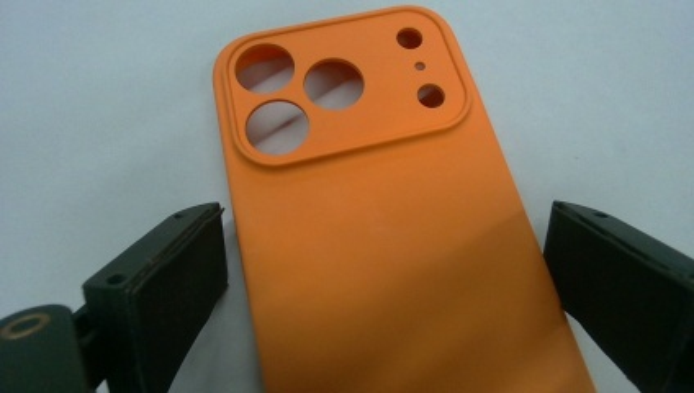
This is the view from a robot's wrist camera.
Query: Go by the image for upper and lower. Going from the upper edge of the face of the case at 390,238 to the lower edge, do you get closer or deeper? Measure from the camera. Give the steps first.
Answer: Normal (right, down, forward): [0.02, -0.25, -0.97]
Result: Closer.
